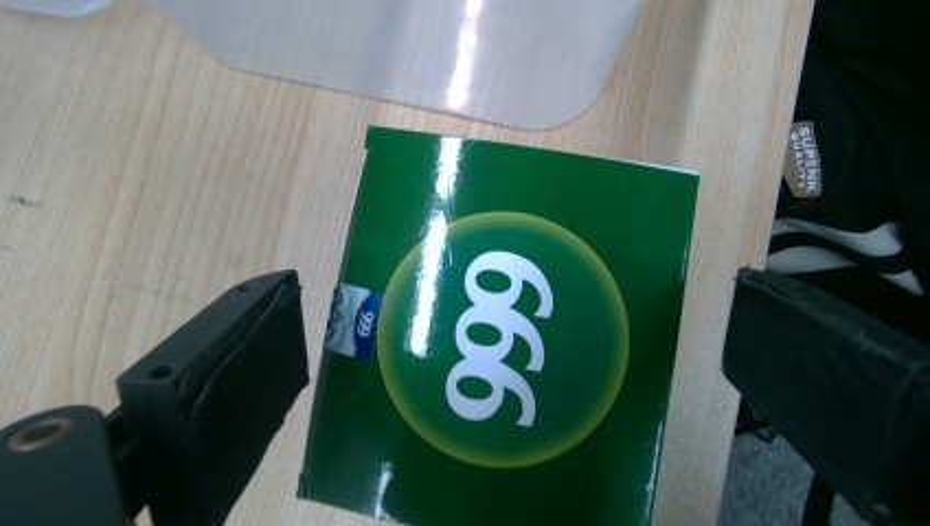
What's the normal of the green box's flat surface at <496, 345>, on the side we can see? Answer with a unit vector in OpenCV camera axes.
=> [-0.07, -0.10, -0.99]
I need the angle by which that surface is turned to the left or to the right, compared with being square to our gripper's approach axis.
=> 5° left
